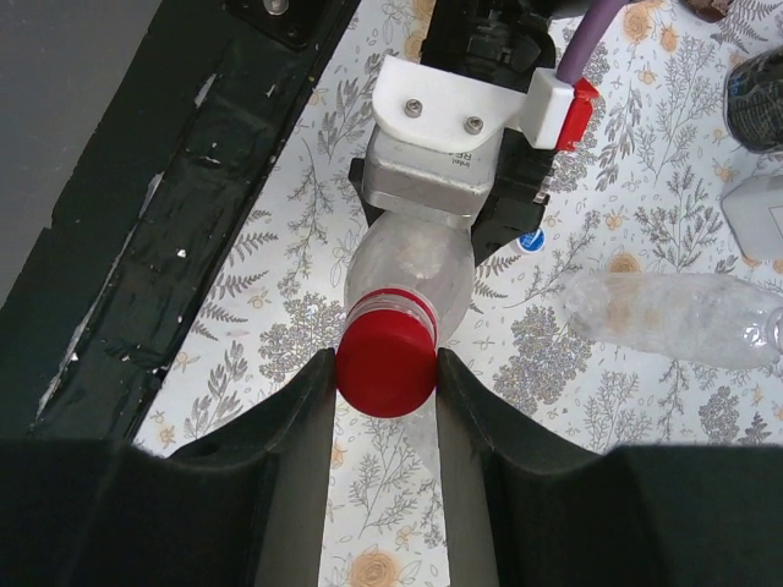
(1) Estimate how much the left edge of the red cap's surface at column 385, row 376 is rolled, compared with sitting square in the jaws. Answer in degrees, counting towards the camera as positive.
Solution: 0
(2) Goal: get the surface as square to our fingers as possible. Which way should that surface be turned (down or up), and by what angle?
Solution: turn it 33° down
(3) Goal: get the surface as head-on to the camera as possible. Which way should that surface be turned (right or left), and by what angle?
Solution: turn it 1° right
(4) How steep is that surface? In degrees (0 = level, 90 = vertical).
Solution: 19°
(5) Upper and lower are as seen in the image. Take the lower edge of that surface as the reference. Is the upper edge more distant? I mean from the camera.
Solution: no
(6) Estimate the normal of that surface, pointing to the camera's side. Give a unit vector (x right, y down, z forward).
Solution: (-0.01, 0.29, -0.96)
